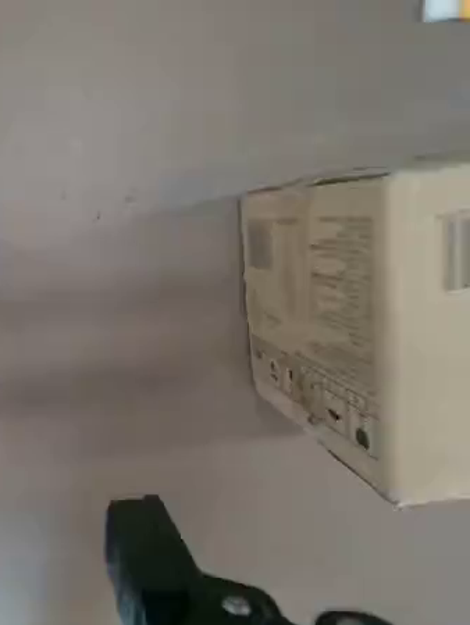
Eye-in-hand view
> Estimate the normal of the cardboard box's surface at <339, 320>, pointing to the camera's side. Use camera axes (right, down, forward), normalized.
[-0.94, 0.14, -0.31]
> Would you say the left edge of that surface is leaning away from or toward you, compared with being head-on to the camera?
Away
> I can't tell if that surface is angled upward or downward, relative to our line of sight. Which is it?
Down
